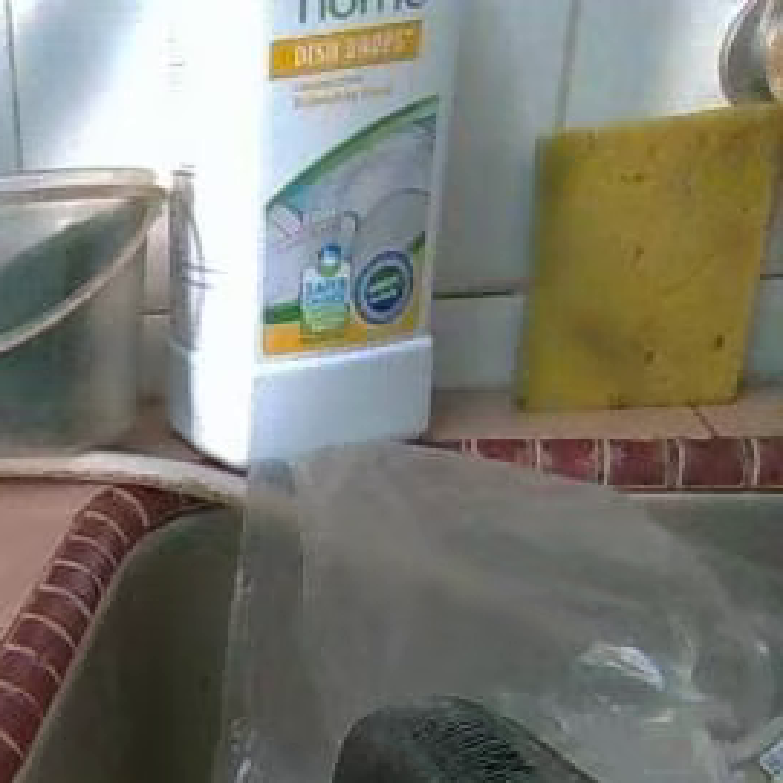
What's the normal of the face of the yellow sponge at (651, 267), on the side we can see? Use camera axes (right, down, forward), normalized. x=0.06, y=0.18, z=-0.98
